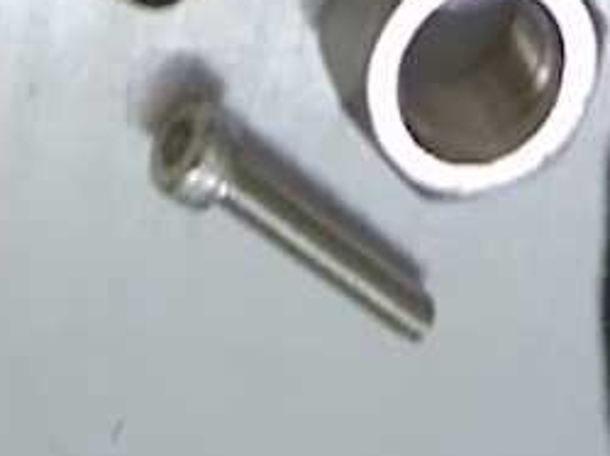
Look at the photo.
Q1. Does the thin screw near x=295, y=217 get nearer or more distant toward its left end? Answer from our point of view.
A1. Nearer

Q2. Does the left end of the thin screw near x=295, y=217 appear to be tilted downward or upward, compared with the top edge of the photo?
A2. Upward

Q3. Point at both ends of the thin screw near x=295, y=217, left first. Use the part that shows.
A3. x=161, y=123 and x=435, y=316

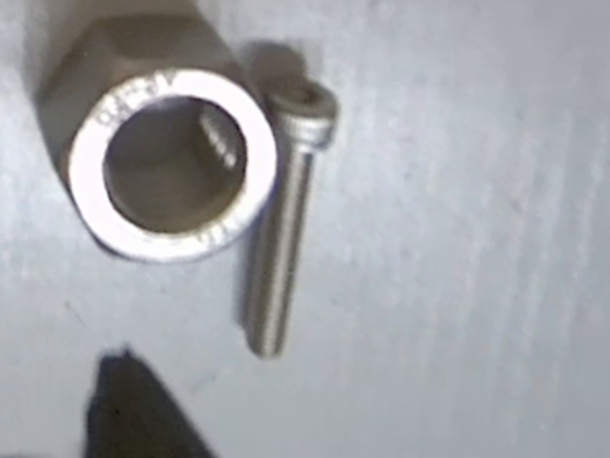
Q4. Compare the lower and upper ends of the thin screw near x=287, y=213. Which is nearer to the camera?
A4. The upper end

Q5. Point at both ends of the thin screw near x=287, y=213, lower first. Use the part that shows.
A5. x=257, y=356 and x=314, y=78

